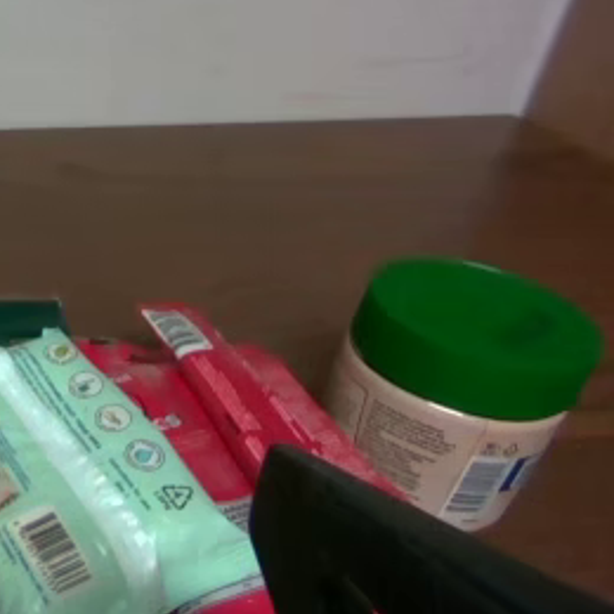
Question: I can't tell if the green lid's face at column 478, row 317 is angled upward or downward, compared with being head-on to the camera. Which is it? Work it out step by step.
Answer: Normal (right, down, forward): [0.23, -0.81, -0.55]
Result: Up

